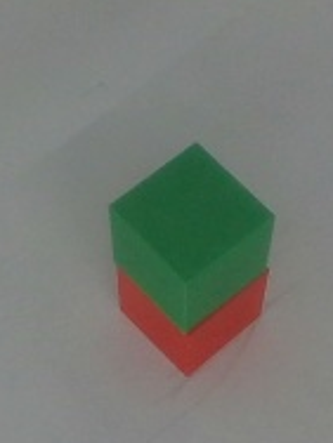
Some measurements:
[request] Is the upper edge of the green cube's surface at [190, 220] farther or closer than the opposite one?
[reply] Farther
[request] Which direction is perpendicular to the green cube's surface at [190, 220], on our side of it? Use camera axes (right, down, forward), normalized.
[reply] x=-0.06, y=-0.38, z=-0.92
